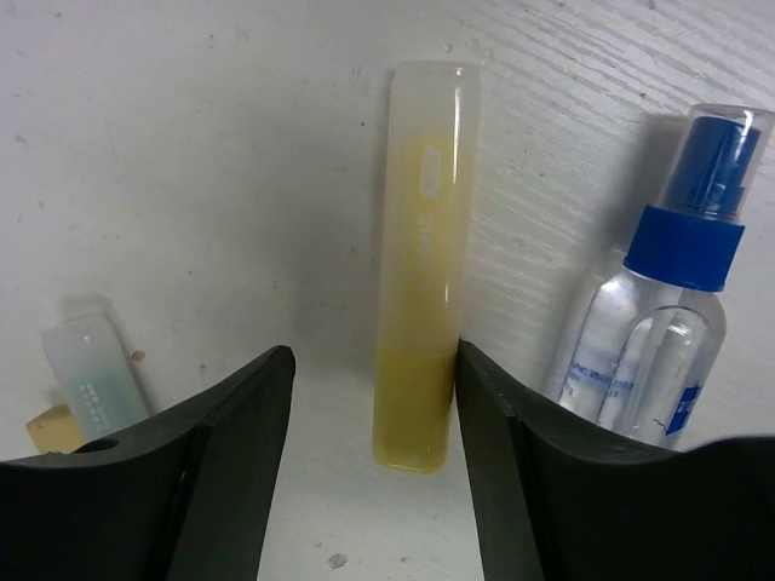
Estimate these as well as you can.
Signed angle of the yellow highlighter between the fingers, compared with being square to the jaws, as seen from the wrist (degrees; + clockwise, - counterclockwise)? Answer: 6
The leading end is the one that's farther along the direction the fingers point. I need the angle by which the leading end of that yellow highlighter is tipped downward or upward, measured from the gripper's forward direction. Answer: Up by 51 degrees
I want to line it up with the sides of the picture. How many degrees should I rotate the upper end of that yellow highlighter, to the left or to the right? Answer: Turn it left by 5 degrees
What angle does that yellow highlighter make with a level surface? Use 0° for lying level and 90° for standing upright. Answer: 8 degrees
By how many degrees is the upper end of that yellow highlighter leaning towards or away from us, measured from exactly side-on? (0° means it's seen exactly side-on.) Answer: Towards by 9 degrees
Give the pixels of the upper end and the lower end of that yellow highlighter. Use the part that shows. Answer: (441,61) and (405,471)
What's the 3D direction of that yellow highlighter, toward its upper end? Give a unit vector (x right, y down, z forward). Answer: [0.07, -0.98, -0.18]
